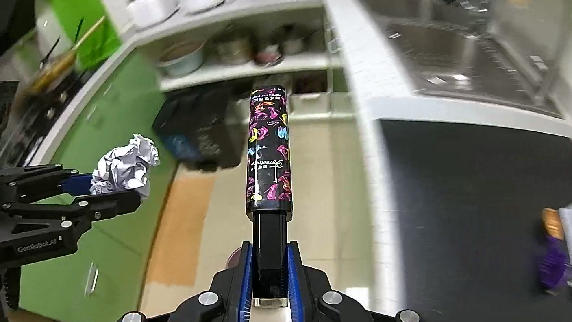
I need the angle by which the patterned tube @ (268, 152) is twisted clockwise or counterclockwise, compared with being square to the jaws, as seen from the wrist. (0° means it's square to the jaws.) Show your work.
Ends: upper (269, 85); lower (268, 220)
Axis, lower to upper (right, down, forward): [-0.02, -0.89, 0.46]
Fingers: [-0.06, -0.14, 0.99]
Result: 0°.
